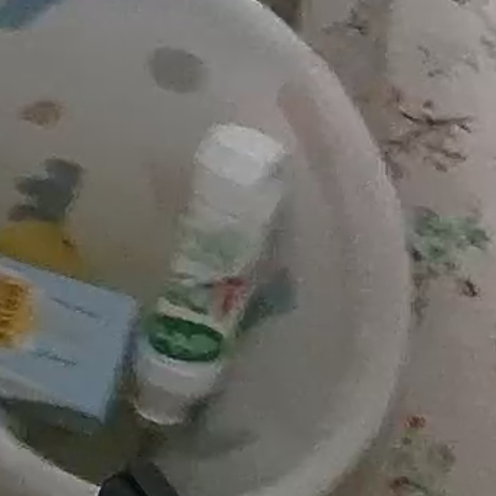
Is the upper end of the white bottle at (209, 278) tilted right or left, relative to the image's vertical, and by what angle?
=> 18° right
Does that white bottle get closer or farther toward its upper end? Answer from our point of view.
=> closer
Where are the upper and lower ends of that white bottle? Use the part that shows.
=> (253, 128) and (158, 426)
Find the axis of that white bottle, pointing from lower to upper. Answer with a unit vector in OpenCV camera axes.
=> (0.30, -0.89, -0.34)
